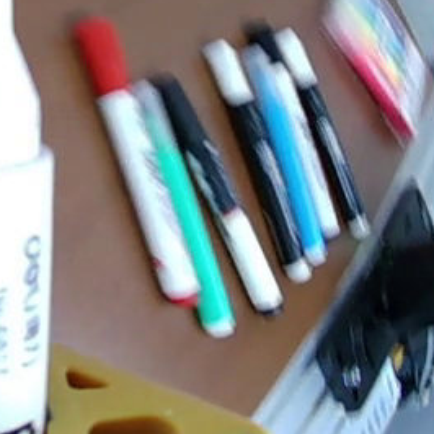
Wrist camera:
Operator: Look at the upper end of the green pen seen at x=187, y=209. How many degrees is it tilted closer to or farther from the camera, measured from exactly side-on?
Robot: 6 degrees closer
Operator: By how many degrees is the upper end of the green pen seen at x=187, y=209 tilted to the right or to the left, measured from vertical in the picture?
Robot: 18 degrees left
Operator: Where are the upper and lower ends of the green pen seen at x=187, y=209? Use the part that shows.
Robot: x=142, y=81 and x=226, y=336
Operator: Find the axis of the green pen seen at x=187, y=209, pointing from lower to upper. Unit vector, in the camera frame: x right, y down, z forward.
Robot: (-0.33, -0.94, -0.13)
